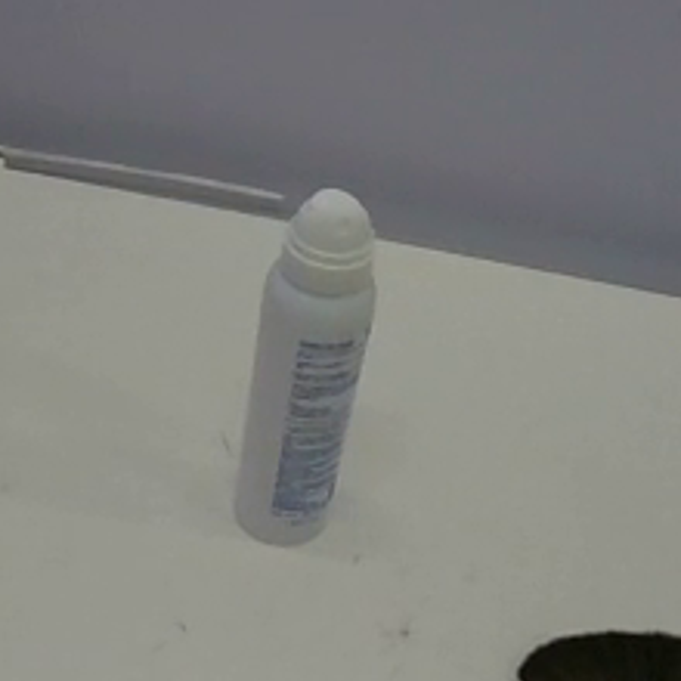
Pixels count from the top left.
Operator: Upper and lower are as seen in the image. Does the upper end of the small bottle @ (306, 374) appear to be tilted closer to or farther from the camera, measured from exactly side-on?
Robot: closer
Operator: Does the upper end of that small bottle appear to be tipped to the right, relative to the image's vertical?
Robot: yes
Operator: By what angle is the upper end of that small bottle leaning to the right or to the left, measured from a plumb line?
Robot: right by 1°
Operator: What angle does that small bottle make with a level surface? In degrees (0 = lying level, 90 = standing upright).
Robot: 87°
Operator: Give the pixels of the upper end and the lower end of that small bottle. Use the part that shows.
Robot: (342, 191) and (272, 543)
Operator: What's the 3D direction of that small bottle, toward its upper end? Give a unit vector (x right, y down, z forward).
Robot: x=0.17, y=-0.82, z=-0.55
